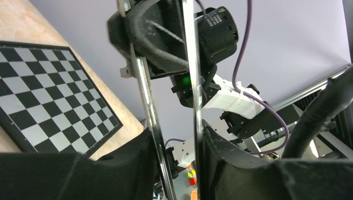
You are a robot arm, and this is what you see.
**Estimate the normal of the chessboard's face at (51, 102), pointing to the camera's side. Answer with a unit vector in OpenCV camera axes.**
[0.84, -0.49, -0.21]

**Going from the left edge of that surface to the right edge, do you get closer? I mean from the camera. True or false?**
false

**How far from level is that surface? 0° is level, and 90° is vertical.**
0°

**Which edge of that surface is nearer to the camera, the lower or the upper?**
lower

